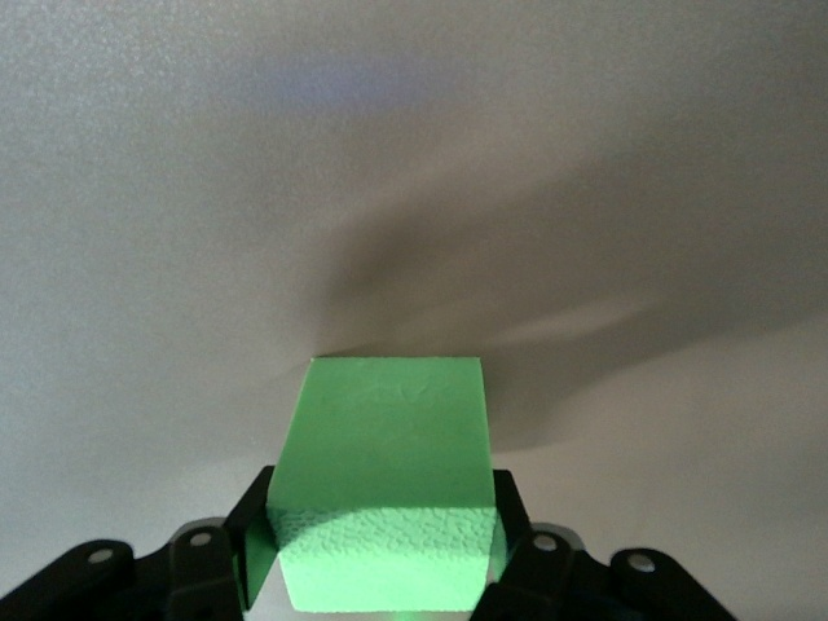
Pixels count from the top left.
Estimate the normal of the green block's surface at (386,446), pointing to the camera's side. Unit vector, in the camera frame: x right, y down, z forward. (-0.02, -0.81, -0.59)
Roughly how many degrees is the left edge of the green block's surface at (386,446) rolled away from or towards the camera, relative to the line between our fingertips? 0°
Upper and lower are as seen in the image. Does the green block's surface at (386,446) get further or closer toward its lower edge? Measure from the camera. Closer
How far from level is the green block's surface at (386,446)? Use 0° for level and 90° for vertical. 87°
